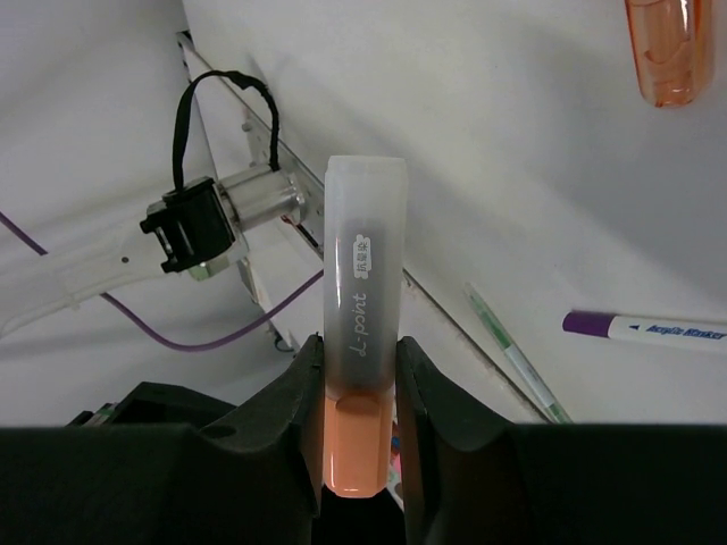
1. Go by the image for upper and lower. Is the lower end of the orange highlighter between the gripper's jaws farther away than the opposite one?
yep
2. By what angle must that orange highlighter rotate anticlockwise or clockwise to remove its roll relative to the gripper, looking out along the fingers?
turn it 3 deg anticlockwise
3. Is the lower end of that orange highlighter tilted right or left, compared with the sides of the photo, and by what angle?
2 deg left
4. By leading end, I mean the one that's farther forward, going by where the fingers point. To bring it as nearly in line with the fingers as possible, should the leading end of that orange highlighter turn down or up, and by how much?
turn it 57 deg down
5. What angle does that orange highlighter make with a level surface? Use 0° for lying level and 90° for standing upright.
20 deg
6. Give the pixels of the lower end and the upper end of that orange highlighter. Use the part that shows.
column 352, row 497 and column 365, row 156
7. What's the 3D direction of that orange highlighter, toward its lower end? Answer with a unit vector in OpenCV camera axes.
[-0.04, 0.96, 0.27]
